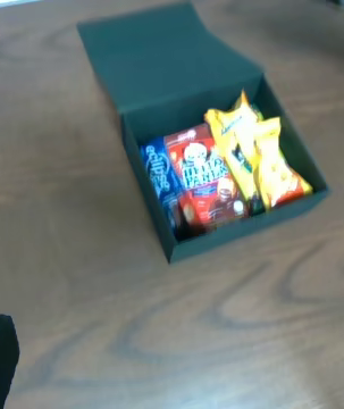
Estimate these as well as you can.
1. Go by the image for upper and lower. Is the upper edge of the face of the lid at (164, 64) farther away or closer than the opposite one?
farther away
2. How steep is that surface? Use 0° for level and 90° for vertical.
27 degrees
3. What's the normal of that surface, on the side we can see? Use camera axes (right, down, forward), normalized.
x=-0.11, y=-0.73, z=-0.68
